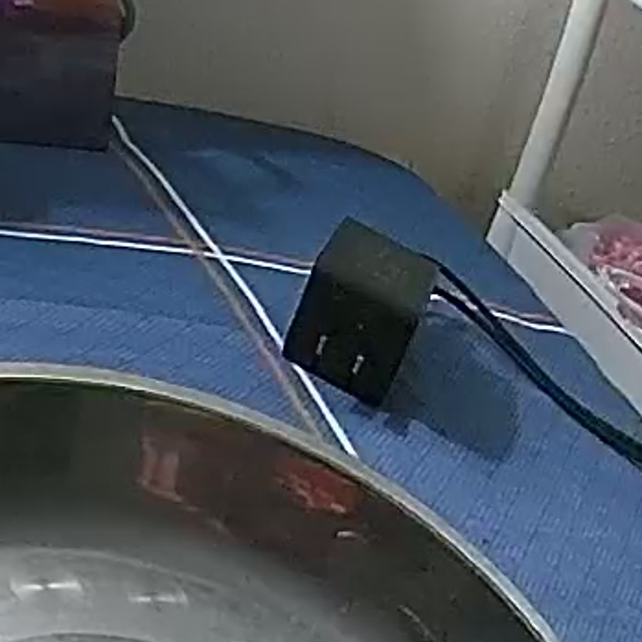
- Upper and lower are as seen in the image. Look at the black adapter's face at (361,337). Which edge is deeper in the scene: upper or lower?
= lower
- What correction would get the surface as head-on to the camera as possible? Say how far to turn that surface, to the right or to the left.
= turn it 9 degrees right
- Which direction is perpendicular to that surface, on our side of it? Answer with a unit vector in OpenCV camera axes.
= (-0.17, 0.33, -0.93)
